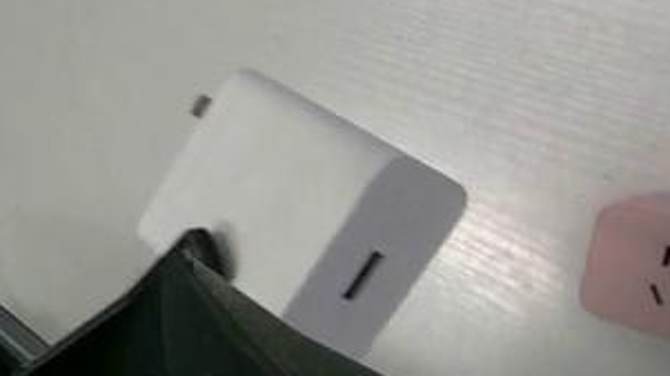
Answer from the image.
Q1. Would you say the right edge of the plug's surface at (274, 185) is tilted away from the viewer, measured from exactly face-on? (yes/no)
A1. No

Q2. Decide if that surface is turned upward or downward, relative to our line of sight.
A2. Upward

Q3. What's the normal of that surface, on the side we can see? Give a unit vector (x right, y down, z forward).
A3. [-0.59, -0.29, -0.76]

